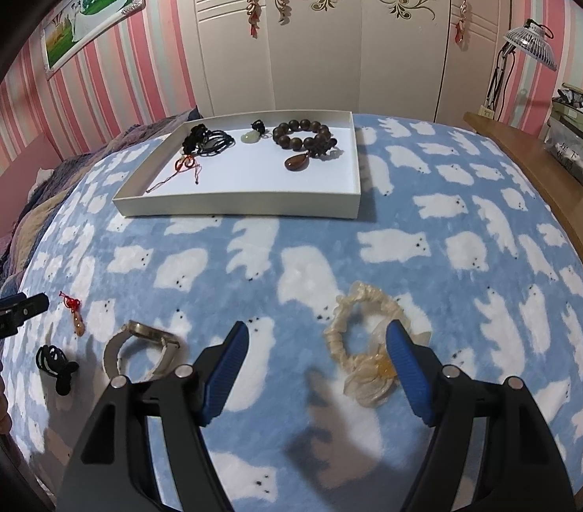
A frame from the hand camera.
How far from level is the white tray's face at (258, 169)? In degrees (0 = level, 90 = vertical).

1°.

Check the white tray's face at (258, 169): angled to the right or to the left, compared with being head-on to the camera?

Left.

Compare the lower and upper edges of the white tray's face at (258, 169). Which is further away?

Upper.

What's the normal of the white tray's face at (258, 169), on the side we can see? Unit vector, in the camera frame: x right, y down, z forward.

[-0.09, -0.57, -0.82]

